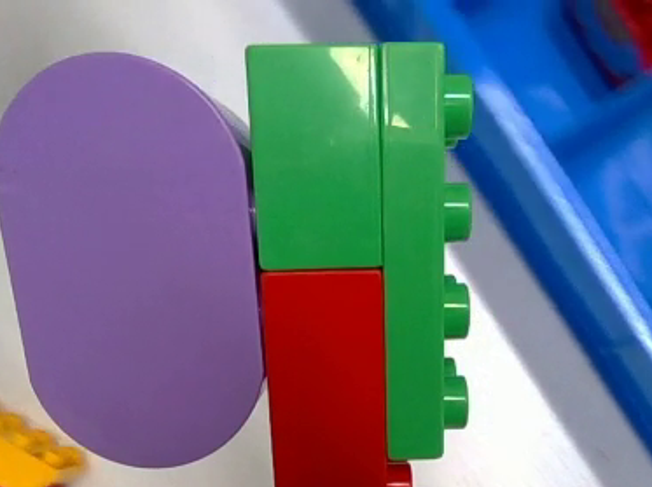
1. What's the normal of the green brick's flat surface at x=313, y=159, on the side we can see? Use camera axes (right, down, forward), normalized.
x=-0.03, y=0.04, z=-1.00
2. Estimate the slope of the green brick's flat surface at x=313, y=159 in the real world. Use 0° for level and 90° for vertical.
16 deg
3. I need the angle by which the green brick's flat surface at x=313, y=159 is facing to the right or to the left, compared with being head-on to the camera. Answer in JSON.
{"direction": "left", "degrees": 3}
